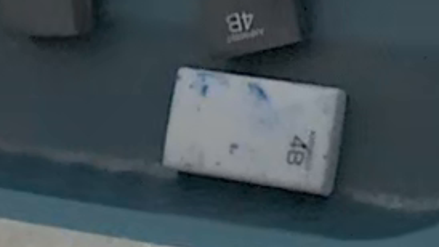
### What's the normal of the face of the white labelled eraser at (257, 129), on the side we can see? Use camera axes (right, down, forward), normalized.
[-0.38, -0.14, -0.91]

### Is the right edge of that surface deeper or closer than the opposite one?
Closer.

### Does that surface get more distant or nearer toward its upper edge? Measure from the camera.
More distant.

